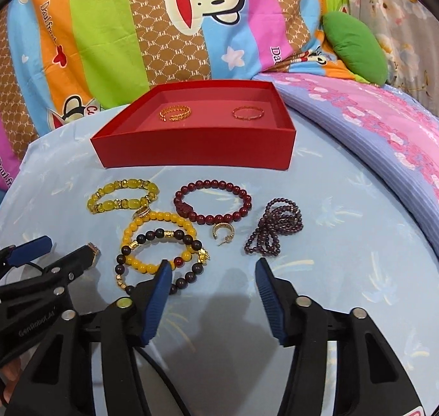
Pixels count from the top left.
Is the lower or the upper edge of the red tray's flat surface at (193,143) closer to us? the upper edge
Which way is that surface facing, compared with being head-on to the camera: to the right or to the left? to the left
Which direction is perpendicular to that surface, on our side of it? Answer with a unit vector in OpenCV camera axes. (-0.12, 0.77, -0.62)
